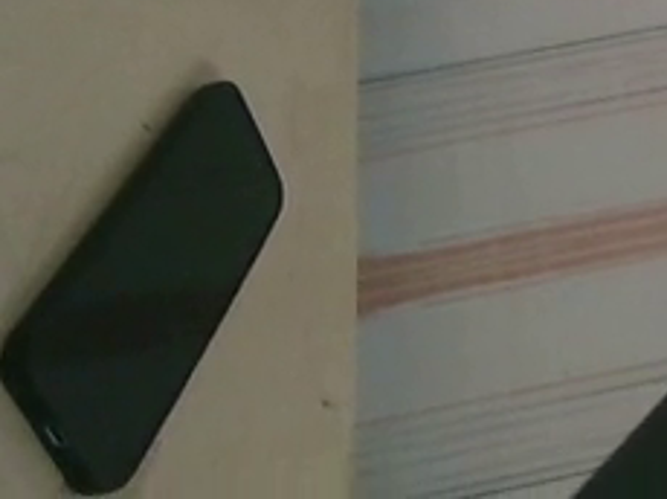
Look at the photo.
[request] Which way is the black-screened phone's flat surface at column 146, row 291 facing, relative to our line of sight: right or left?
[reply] Right.
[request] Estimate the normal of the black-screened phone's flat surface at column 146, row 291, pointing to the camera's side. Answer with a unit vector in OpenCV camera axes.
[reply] (0.88, -0.12, -0.47)
